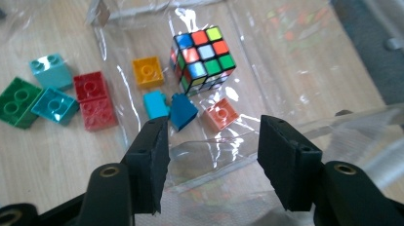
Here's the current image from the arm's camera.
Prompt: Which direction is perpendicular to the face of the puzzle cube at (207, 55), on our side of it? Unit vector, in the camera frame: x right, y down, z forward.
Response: [0.24, -0.23, -0.94]

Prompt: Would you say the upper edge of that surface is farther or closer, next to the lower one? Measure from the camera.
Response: farther

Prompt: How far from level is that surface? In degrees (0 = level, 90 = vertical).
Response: 2 deg

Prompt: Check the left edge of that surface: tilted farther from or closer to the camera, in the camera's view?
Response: closer

